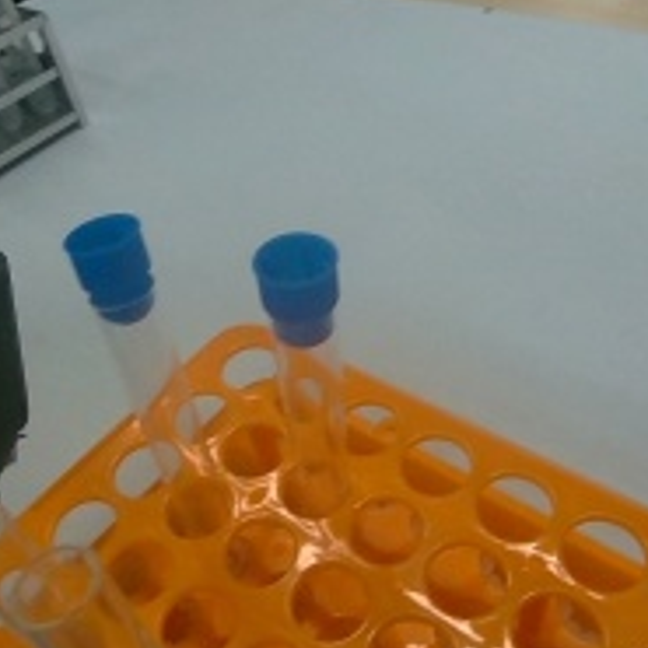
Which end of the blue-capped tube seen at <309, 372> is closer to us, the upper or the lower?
upper
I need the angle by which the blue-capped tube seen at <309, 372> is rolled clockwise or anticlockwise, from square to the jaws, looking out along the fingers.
anticlockwise by 5 degrees
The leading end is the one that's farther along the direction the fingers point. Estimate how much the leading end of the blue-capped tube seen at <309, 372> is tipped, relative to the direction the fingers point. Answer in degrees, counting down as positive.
63
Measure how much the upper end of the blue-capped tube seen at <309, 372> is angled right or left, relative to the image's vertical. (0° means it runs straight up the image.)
left by 6 degrees
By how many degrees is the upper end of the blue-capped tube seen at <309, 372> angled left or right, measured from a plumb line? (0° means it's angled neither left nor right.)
right by 5 degrees
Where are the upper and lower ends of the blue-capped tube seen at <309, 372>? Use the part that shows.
<295, 232> and <323, 516>
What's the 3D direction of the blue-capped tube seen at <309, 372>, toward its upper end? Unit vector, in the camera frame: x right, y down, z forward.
[-0.05, -0.68, -0.74]
